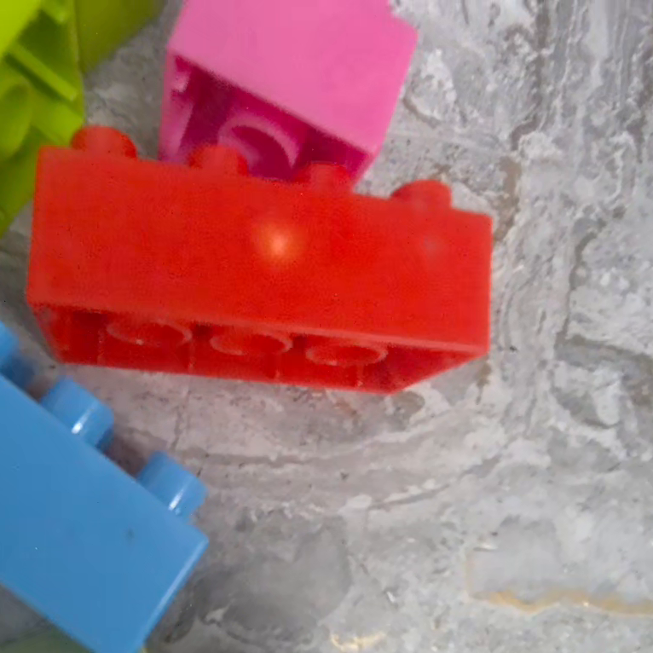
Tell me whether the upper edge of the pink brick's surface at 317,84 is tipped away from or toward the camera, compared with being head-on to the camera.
away
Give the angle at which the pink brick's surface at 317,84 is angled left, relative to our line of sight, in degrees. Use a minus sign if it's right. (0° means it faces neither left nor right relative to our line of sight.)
-20
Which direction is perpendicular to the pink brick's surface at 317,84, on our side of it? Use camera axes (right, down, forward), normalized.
x=0.32, y=-0.26, z=-0.91
